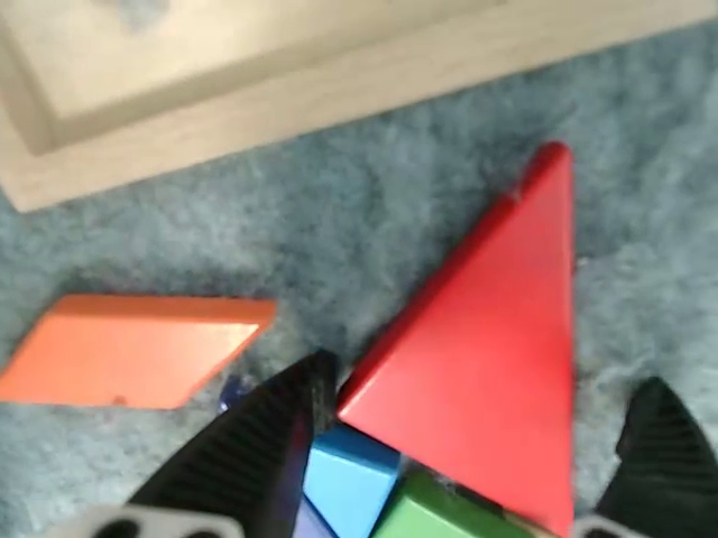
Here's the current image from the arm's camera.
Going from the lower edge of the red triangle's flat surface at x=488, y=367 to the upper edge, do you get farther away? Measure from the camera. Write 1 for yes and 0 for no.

0

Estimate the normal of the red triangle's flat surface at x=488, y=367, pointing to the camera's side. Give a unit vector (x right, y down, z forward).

x=-0.08, y=0.44, z=-0.89

